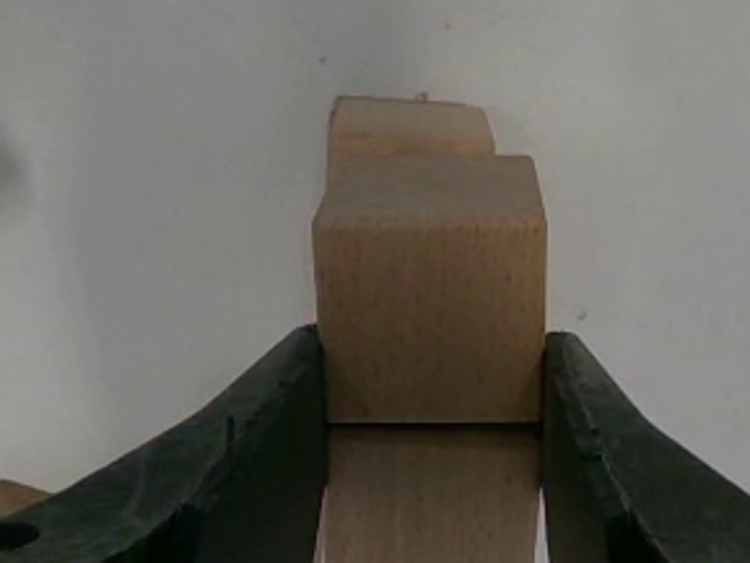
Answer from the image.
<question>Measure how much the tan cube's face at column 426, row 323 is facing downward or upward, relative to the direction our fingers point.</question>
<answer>Up by 31 degrees.</answer>
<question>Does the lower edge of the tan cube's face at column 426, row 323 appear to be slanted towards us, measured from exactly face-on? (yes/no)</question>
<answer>No.</answer>
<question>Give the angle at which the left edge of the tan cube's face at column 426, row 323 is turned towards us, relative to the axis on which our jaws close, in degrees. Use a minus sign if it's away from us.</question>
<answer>2</answer>
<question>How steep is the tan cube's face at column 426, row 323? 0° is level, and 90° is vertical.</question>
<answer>2 degrees.</answer>
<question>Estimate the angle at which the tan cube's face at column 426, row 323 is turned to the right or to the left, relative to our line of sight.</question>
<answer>Left by 1 degree.</answer>
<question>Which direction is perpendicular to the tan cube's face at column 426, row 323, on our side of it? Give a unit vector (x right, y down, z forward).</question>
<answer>(-0.06, 0.37, -0.93)</answer>
